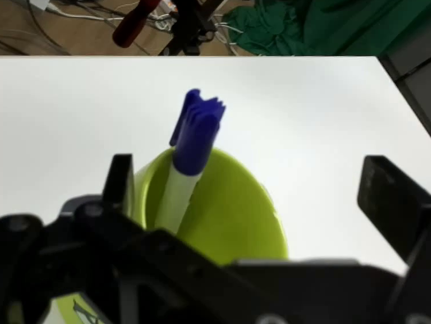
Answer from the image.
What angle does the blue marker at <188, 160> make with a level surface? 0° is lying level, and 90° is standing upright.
63 degrees
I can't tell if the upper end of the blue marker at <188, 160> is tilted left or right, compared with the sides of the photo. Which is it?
right
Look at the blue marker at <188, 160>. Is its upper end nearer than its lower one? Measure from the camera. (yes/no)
yes
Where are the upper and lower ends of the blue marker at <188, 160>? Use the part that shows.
<207, 92> and <167, 231>
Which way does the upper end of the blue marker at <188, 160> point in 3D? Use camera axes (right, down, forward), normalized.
(0.24, -0.65, -0.72)
